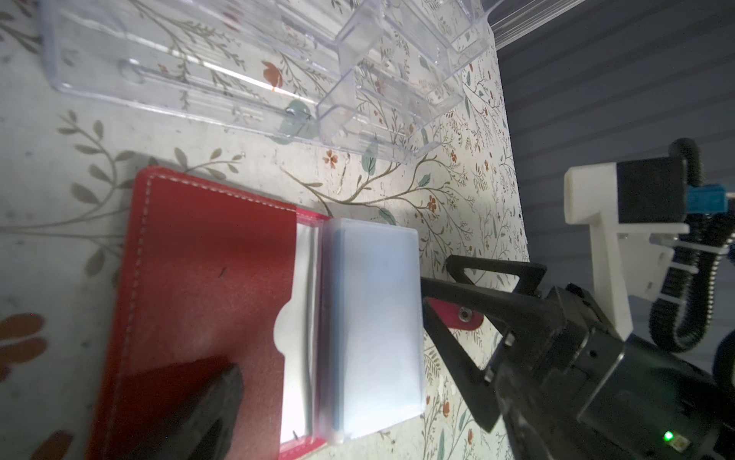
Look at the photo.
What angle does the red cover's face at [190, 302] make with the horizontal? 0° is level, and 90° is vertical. 1 degree
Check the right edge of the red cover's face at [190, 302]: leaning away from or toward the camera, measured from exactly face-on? away
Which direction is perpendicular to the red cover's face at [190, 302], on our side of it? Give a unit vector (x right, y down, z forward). (0.75, -0.13, -0.65)
